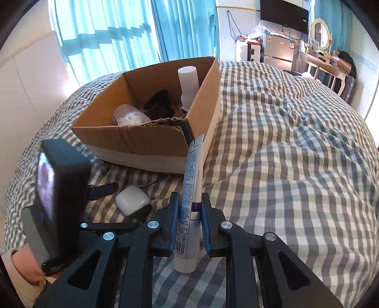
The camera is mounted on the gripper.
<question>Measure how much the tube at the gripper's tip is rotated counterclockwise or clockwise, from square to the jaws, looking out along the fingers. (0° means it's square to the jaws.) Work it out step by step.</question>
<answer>Ends: upper x=195, y=134; lower x=185, y=273
Axis, lower to upper (right, down, forward): x=0.08, y=-0.95, z=0.31
Fingers: x=0.00, y=-0.22, z=0.98
Result: clockwise by 5 deg</answer>
